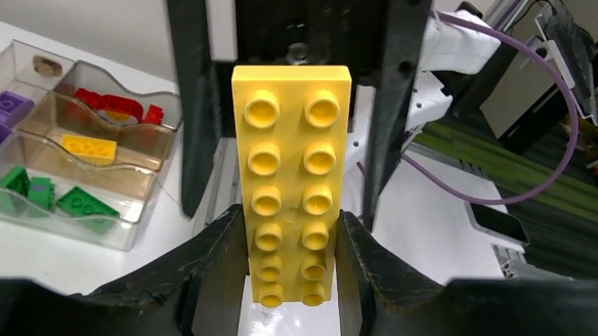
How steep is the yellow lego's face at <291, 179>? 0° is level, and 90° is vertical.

81 degrees

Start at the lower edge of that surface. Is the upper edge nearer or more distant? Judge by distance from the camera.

Nearer

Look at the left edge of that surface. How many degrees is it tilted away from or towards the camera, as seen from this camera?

0 degrees

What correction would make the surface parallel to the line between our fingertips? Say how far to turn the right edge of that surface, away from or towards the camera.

Turn it 2 degrees towards the camera

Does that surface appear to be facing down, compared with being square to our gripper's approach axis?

No

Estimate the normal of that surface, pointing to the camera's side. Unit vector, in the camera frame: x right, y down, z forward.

x=0.02, y=0.57, z=-0.82

